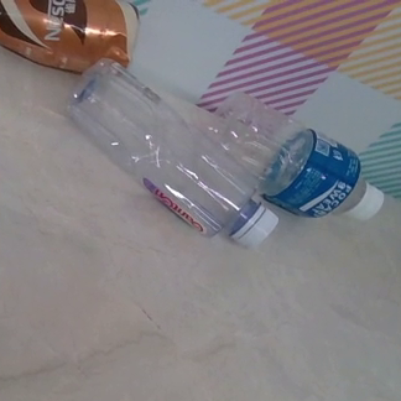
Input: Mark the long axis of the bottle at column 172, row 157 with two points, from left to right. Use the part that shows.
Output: column 82, row 75 and column 261, row 241
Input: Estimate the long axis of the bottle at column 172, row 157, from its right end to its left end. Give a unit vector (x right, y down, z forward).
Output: x=-0.72, y=-0.69, z=-0.05
